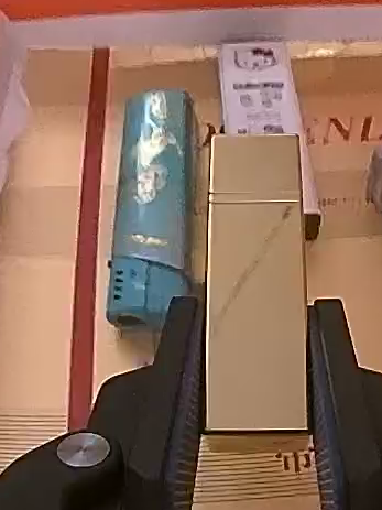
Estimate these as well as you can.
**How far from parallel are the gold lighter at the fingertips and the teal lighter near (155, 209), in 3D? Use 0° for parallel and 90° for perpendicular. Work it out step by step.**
Ends: lower (256, 434); upper (258, 131)
Axis, upper to lower (right, down, forward): x=-0.06, y=0.89, z=-0.44
Other ends: upper (165, 87); lower (146, 331)
Other axis, lower to upper: x=0.03, y=-0.84, z=0.54
Result: 6°

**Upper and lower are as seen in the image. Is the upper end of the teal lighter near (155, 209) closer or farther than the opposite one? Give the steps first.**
Ends: upper (165, 87); lower (146, 331)
Axis, lower to upper (right, down, forward): x=0.03, y=-0.84, z=0.54
Result: farther

